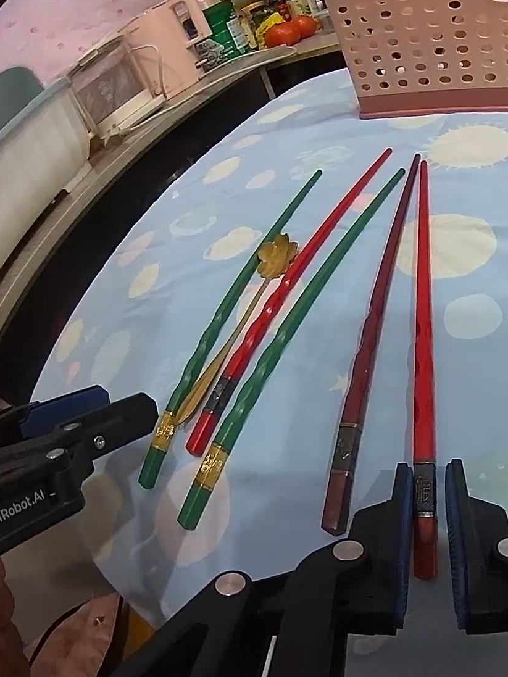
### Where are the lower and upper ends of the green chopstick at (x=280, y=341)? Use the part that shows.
(x=184, y=528) and (x=403, y=169)

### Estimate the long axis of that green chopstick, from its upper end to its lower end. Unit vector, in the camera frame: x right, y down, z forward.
x=-0.52, y=0.80, z=-0.30

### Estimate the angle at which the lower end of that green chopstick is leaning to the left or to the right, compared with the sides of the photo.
31° left.

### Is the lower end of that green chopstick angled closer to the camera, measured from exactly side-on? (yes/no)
Yes.

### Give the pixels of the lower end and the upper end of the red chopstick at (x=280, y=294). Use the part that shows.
(x=192, y=454) and (x=391, y=149)

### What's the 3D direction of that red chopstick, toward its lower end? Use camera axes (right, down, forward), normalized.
x=-0.49, y=0.80, z=-0.33

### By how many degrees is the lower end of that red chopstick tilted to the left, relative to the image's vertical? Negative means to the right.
33

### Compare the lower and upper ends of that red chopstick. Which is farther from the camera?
Upper.

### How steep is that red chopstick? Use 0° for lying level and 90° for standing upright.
1°.

